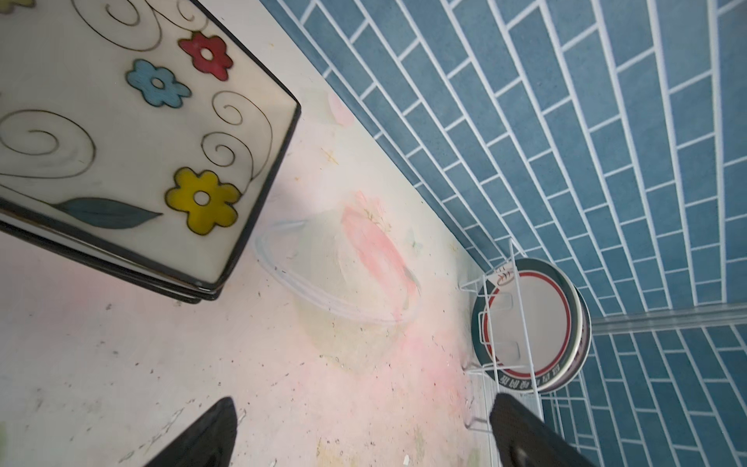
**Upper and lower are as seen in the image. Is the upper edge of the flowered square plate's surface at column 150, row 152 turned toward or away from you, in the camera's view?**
Away

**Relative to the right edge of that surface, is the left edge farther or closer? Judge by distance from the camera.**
Closer

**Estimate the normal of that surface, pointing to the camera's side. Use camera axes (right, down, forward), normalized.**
x=0.71, y=-0.35, z=-0.61

